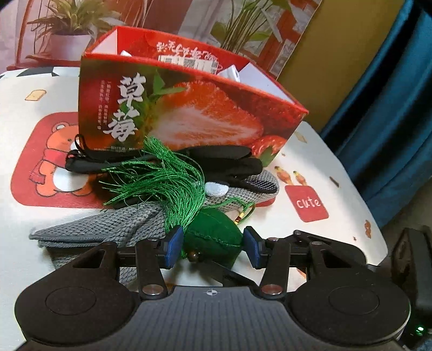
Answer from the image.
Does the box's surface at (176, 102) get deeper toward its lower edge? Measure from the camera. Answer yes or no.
Yes.
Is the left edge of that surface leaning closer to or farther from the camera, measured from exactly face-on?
Closer.
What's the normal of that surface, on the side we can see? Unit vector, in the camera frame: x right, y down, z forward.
(0.29, 0.74, -0.60)
